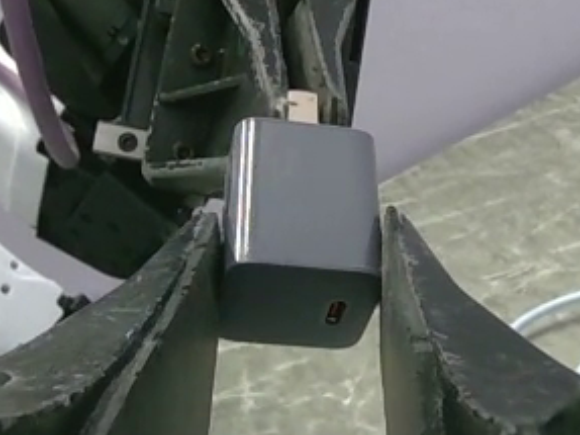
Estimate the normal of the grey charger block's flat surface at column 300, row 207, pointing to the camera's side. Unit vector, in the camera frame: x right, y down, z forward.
[0.15, -0.59, -0.79]
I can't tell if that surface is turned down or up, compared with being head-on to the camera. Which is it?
up
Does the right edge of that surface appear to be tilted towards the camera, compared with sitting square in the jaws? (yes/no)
no
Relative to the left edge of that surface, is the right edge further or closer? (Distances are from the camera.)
further
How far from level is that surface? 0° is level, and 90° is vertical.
40°
